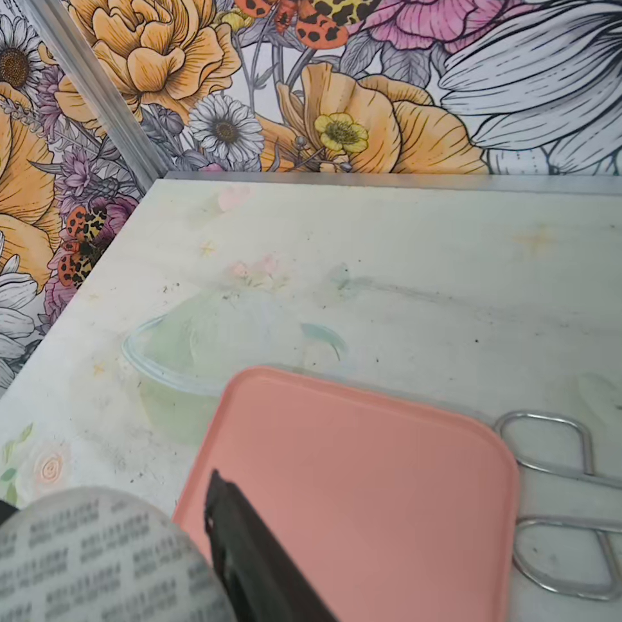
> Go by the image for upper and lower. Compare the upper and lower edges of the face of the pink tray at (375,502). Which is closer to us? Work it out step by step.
Normal (right, down, forward): [-0.26, -0.55, -0.79]
Result: lower
